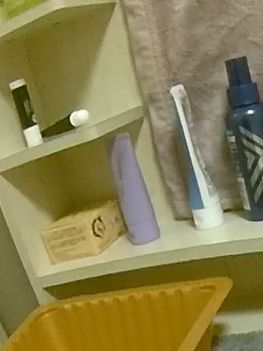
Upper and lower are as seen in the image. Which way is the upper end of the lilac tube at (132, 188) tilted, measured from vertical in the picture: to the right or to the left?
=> To the left.
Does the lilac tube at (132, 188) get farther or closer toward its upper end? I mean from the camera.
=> Closer.
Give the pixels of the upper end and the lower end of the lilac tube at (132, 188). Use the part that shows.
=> (117, 135) and (148, 242)
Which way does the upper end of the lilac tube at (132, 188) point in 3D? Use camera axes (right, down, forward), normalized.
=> x=-0.29, y=-0.95, z=-0.13
